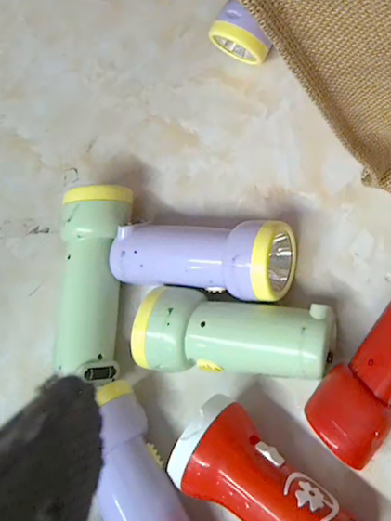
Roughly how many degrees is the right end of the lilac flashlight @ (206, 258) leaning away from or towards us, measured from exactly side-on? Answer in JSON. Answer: {"direction": "towards", "degrees": 34}
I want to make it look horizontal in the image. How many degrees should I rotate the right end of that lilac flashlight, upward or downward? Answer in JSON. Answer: {"turn": "up", "degrees": 5}
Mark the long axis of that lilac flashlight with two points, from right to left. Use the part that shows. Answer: (296, 266) and (110, 249)
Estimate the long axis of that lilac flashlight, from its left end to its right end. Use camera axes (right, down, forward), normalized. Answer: (0.82, 0.11, -0.57)
